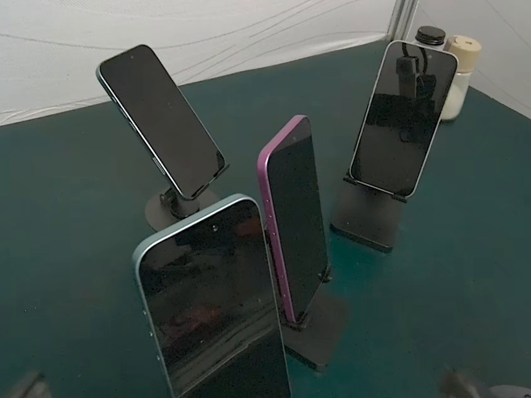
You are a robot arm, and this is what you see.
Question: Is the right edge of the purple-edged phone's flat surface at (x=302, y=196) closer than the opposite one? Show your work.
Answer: Normal (right, down, forward): x=0.85, y=0.20, z=-0.48
Result: No.

